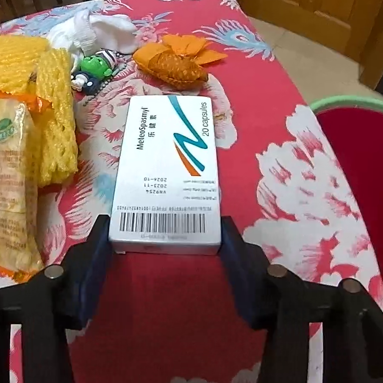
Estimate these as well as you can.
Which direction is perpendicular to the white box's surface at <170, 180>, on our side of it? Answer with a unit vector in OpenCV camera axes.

x=0.07, y=-0.43, z=-0.90

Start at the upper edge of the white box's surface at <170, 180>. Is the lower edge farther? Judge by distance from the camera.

No

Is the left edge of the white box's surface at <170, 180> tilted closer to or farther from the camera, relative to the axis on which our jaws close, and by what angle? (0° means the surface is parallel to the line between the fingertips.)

1 degree farther from the camera

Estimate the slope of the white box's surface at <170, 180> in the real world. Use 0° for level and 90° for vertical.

3 degrees

